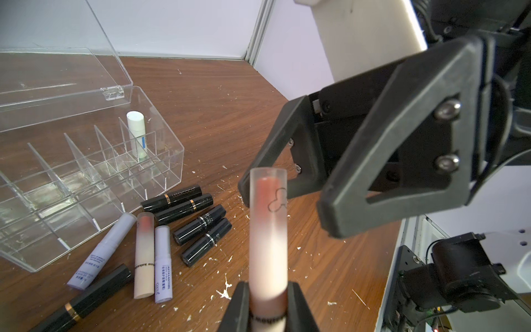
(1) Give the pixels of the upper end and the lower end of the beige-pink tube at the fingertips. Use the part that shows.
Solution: column 266, row 167 and column 268, row 331
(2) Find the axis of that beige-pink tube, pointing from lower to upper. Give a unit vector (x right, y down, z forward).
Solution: [-0.01, -0.97, 0.24]
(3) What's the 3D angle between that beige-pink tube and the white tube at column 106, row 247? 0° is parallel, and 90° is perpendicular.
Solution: 37°
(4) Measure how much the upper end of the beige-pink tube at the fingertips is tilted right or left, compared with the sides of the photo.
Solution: 1° left
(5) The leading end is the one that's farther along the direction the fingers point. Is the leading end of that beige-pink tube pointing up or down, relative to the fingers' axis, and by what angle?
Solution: 53° up
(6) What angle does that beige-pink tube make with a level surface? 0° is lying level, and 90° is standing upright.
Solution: 27°
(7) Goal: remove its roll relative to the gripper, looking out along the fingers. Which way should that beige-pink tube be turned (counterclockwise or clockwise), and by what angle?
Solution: 0°
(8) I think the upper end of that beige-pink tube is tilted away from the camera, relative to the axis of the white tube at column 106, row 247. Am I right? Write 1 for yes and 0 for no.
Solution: 0
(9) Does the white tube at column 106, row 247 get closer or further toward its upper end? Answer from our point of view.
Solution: further
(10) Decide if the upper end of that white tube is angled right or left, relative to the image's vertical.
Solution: right
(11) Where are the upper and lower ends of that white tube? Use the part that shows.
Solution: column 131, row 214 and column 75, row 288
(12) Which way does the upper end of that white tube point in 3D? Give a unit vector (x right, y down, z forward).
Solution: [0.16, -0.64, 0.75]
